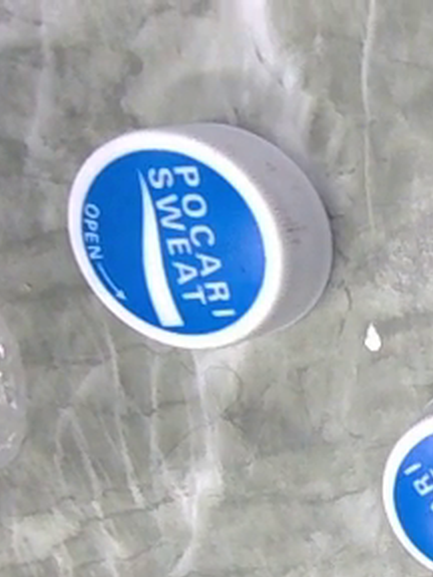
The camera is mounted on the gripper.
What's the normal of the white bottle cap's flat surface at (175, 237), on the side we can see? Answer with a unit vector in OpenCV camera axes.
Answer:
x=-0.47, y=0.17, z=-0.87
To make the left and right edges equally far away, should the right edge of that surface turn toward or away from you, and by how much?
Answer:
Turn it 30 degrees away from me.
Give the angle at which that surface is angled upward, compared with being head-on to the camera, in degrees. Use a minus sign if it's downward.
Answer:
-8
